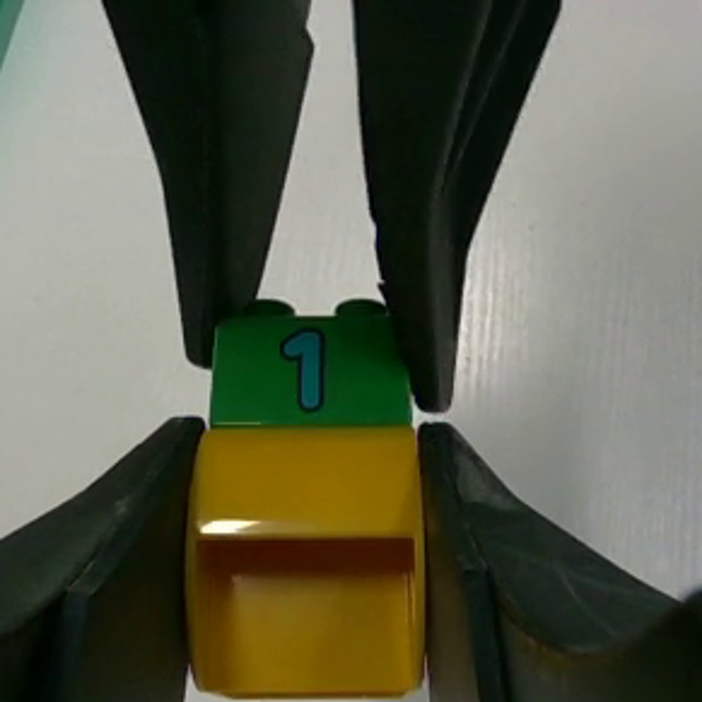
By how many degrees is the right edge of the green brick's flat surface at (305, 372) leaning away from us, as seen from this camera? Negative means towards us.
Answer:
-4
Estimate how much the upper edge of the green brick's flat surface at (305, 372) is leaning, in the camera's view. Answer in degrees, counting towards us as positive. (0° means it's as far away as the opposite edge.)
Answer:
-34
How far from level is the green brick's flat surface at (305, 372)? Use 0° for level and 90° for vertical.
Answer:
14°
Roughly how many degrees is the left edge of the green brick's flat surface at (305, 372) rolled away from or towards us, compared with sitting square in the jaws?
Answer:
Away by 1°
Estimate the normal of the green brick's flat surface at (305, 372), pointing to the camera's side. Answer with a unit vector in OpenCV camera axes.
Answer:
[-0.02, -0.58, -0.81]
